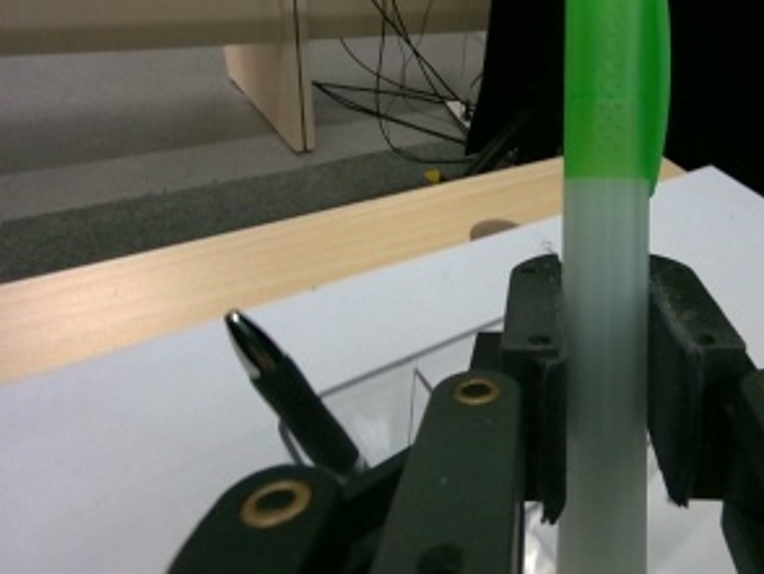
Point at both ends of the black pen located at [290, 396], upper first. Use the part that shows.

[227, 313] and [351, 477]

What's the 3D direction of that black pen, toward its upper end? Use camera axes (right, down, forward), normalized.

(-0.48, -0.82, -0.31)

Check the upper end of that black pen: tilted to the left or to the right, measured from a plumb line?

Left.

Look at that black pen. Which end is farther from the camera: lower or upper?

Lower.

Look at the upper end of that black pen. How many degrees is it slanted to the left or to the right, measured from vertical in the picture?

Left by 37 degrees.

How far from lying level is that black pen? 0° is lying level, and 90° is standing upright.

55 degrees.

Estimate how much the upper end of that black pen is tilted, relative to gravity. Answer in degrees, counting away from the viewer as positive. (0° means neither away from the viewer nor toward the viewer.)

27

